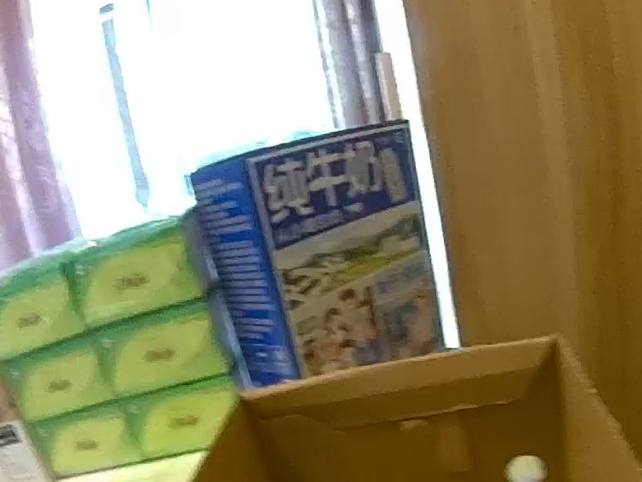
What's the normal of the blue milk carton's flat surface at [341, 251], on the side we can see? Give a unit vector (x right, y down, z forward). [0.67, -0.03, -0.75]
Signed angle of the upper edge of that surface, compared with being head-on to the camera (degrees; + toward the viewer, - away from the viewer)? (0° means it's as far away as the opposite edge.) -1
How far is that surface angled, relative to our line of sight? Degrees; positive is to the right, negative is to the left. 44
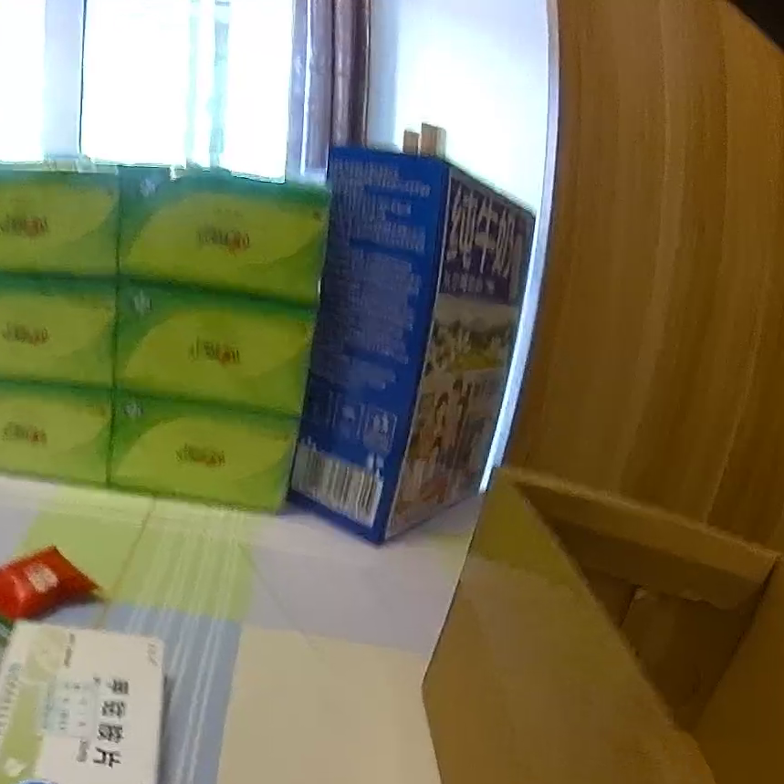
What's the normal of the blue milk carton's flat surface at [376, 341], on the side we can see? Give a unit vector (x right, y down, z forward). [-0.40, 0.10, -0.91]
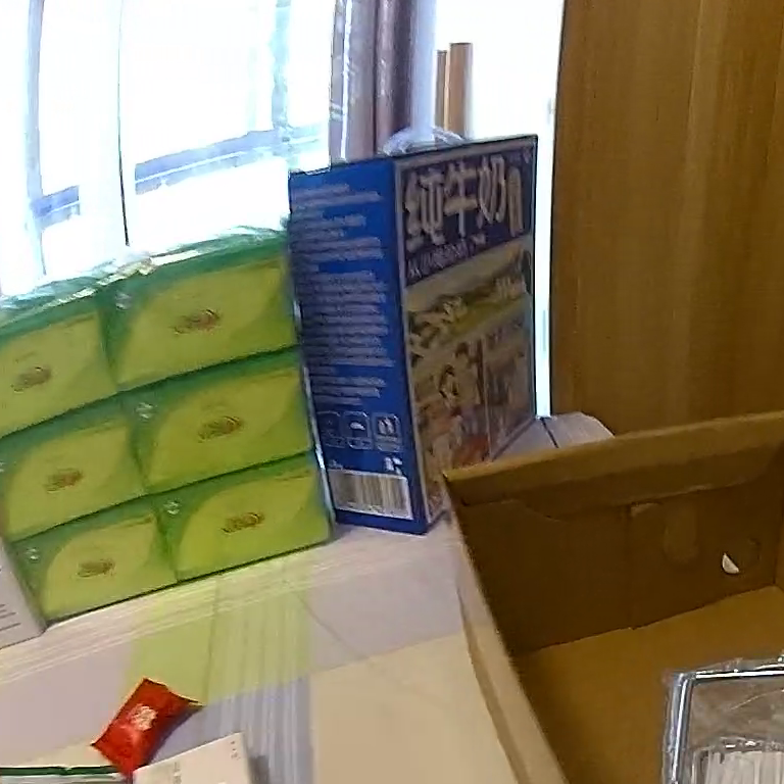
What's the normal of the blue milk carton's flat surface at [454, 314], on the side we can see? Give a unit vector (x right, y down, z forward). [0.83, 0.08, -0.55]
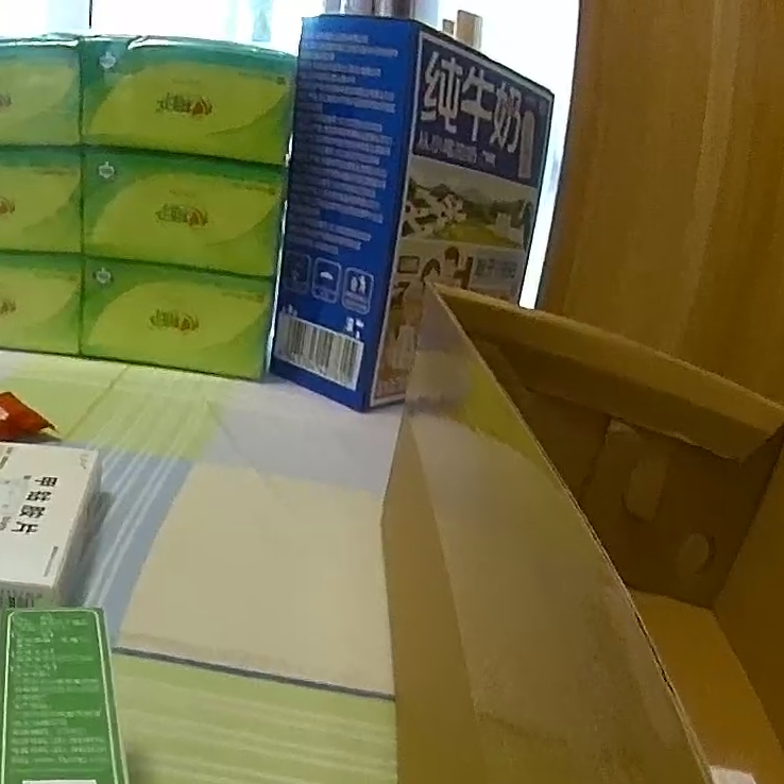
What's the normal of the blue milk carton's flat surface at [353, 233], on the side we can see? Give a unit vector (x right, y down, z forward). [-0.53, 0.13, -0.83]
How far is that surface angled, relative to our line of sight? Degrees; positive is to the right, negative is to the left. -34
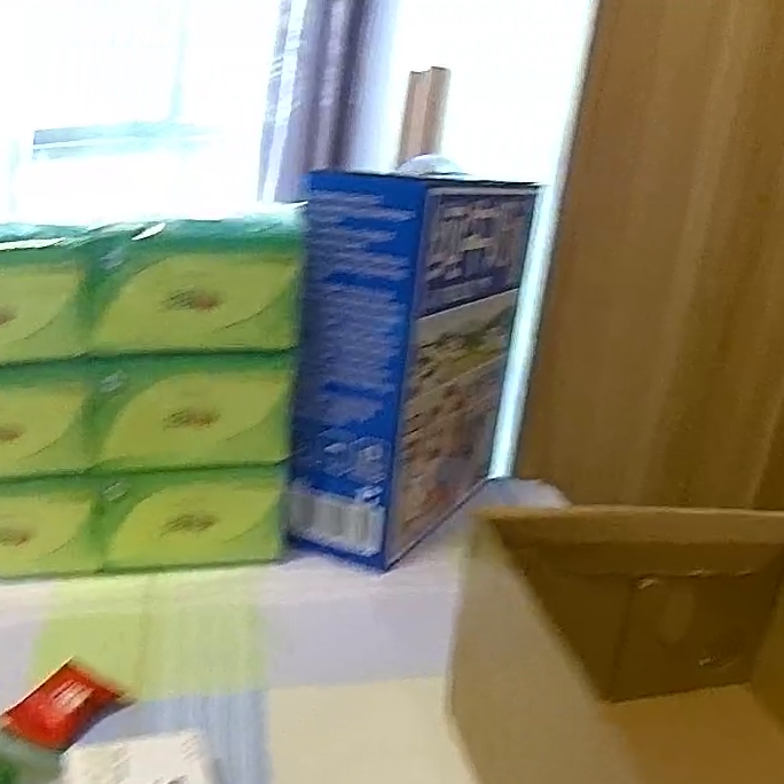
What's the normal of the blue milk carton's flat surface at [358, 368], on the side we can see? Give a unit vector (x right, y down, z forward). [-0.39, 0.23, -0.89]
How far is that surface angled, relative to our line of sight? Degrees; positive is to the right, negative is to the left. -26
